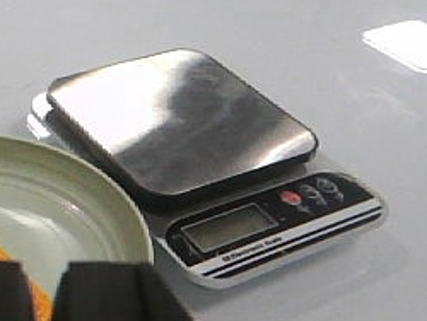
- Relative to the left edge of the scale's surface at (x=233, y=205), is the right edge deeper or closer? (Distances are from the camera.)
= Deeper
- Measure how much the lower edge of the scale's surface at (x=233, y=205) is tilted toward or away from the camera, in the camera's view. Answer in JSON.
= {"direction": "toward", "degrees": 47}
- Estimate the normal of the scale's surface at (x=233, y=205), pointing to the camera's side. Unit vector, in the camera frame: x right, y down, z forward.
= x=0.24, y=-0.74, z=-0.63
